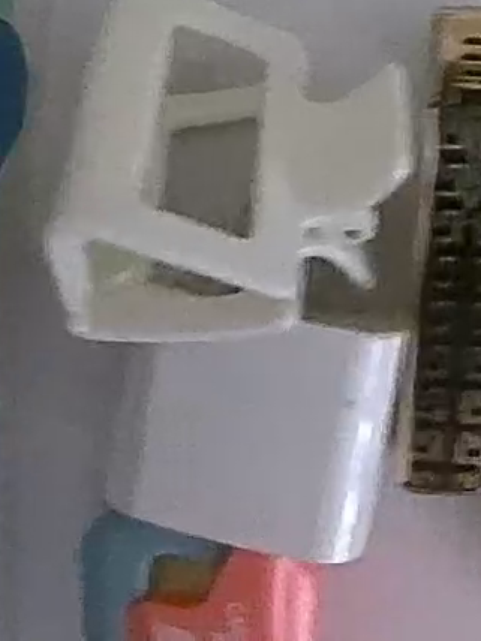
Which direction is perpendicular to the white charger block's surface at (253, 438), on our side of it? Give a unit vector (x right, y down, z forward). (-0.20, 0.21, -0.96)
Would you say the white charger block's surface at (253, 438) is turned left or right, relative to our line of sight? left
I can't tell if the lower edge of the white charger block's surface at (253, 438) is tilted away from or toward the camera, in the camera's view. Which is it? away from the camera
